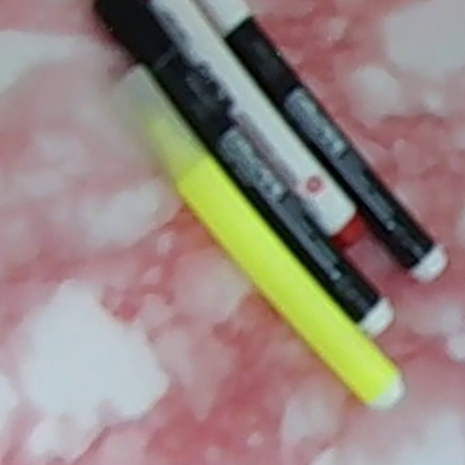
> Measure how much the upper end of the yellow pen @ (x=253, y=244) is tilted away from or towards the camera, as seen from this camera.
5 degrees towards
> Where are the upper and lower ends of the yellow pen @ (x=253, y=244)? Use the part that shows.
(x=124, y=78) and (x=397, y=402)
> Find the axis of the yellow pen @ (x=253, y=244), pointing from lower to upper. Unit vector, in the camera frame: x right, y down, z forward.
x=-0.67, y=-0.74, z=-0.05
